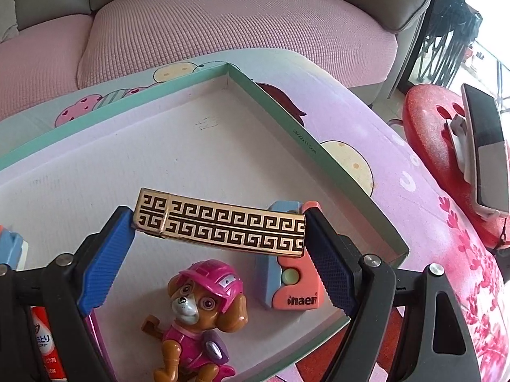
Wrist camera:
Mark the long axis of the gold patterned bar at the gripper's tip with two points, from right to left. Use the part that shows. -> [305, 239] and [135, 206]
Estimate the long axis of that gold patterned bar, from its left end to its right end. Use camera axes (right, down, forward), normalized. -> (0.98, 0.17, 0.07)
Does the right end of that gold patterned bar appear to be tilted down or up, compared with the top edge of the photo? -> Down
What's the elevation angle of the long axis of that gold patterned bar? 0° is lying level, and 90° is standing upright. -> 4°
